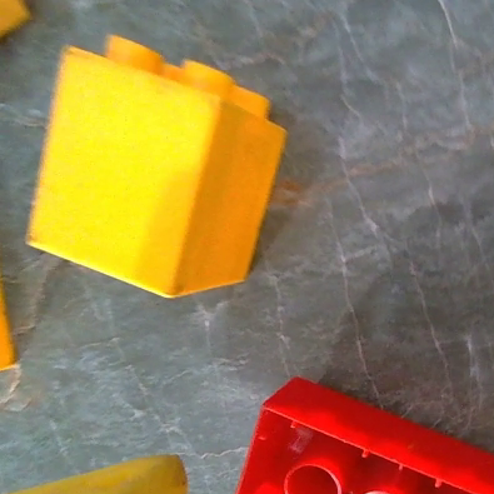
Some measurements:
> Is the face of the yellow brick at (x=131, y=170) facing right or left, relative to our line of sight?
Left.
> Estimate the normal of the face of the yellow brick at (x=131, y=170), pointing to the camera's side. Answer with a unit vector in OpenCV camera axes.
[-0.44, 0.05, -0.90]
